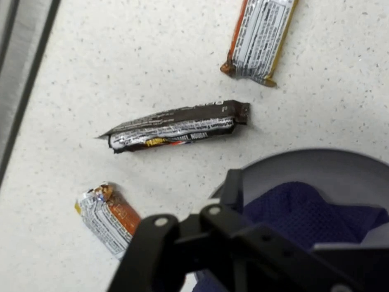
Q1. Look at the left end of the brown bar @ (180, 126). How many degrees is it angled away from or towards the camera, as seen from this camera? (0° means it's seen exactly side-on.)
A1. Away by 22°.

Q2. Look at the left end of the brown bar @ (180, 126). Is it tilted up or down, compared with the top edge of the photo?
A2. Down.

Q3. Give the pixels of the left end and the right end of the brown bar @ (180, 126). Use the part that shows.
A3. (99, 142) and (251, 111)

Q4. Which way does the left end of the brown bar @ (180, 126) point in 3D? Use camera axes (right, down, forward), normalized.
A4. (-0.93, 0.19, 0.33)

